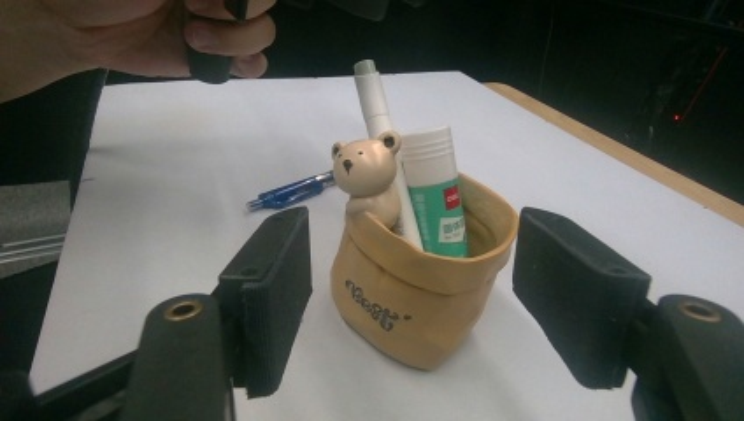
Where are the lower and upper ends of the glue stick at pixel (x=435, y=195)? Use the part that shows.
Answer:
(x=449, y=259) and (x=421, y=131)
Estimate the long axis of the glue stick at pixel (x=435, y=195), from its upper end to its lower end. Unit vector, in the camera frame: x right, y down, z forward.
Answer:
[0.24, 0.94, 0.22]
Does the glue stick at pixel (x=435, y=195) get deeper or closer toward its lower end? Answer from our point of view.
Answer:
deeper
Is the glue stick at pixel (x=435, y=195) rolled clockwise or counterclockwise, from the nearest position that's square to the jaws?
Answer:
CCW
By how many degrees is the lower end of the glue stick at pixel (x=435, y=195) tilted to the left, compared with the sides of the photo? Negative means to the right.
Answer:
-12
